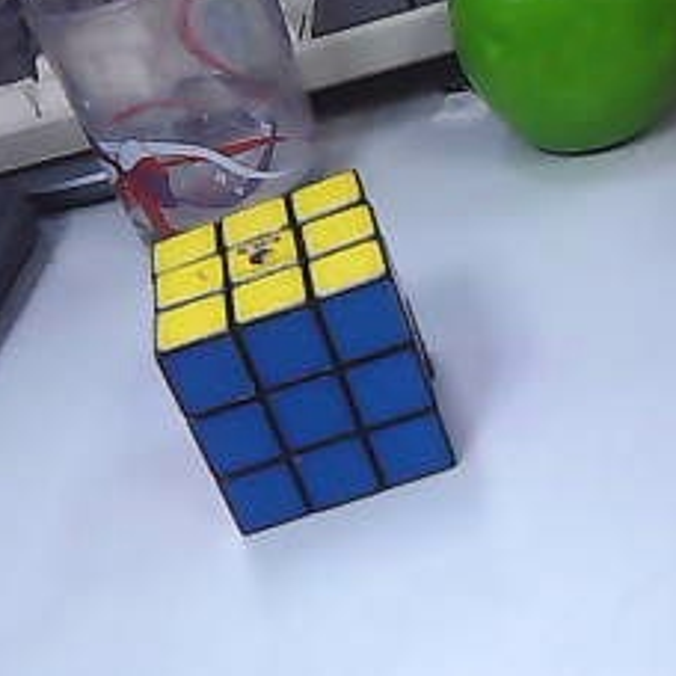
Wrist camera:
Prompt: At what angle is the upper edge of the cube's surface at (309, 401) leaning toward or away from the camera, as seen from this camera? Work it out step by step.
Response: Normal (right, down, forward): [0.12, 0.50, -0.86]
Result: 33° toward.

